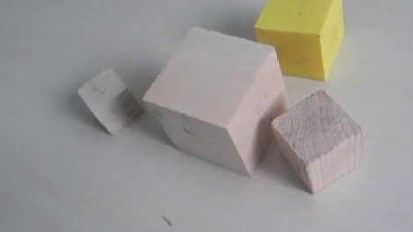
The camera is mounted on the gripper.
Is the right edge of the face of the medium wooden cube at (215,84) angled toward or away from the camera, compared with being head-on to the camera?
toward
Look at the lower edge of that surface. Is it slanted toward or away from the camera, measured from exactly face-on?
toward
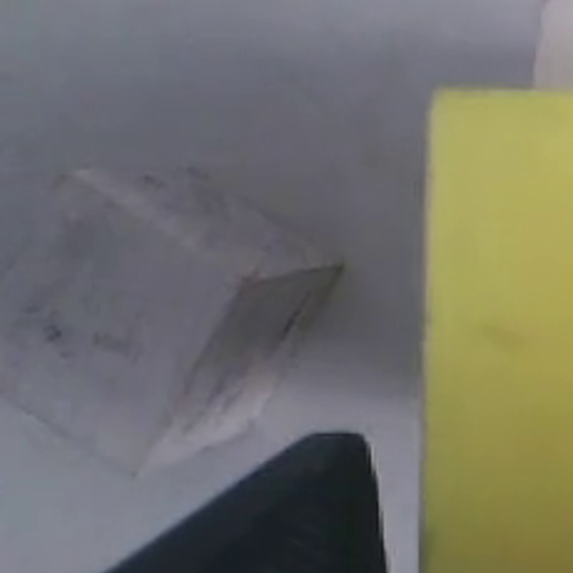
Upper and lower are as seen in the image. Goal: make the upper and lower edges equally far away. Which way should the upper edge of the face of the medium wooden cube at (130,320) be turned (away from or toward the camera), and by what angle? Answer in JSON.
{"turn": "away", "degrees": 7}
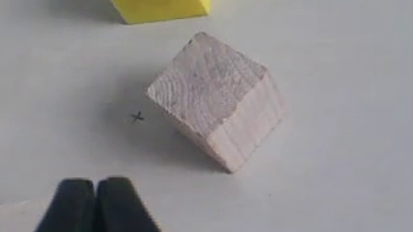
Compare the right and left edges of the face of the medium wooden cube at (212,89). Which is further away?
the left edge
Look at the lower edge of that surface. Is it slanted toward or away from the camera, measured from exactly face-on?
toward
